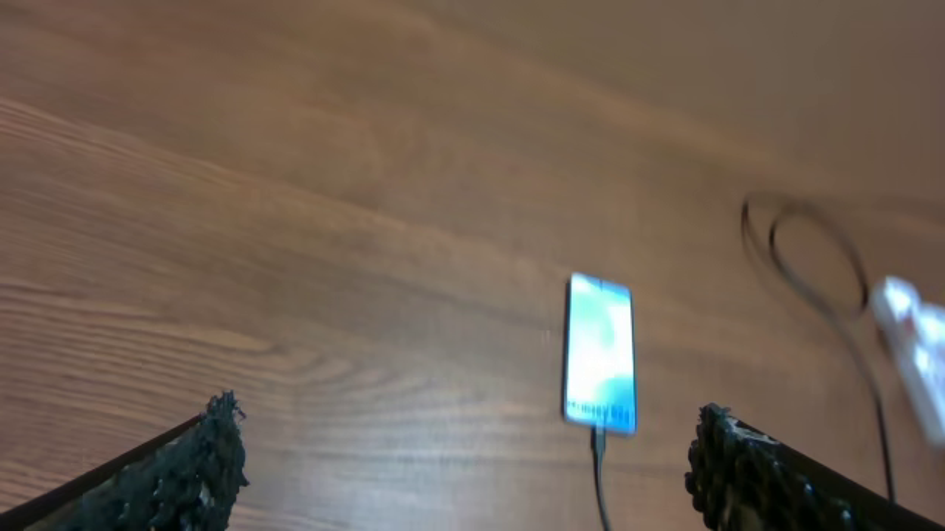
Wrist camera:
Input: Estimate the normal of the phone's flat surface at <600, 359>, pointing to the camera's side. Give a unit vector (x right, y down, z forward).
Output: (0.29, -0.50, -0.82)
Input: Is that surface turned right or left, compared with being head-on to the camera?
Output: Right
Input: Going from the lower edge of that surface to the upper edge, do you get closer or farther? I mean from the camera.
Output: Farther
